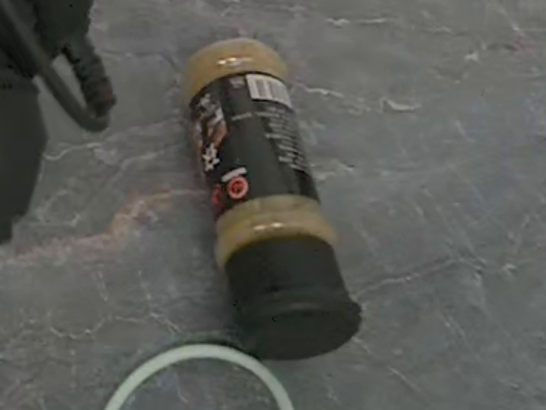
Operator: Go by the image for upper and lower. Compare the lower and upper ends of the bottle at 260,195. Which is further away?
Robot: upper
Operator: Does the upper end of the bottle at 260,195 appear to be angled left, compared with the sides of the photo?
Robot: yes
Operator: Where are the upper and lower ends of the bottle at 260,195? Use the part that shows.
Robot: 226,40 and 297,360
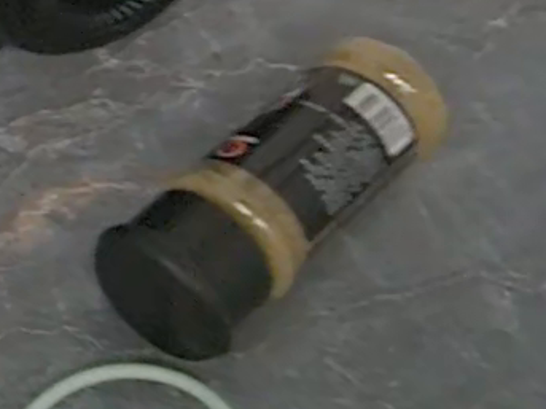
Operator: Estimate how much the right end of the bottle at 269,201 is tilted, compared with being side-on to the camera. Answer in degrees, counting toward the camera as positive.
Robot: -34
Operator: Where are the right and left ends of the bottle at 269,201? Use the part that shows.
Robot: 421,66 and 130,324
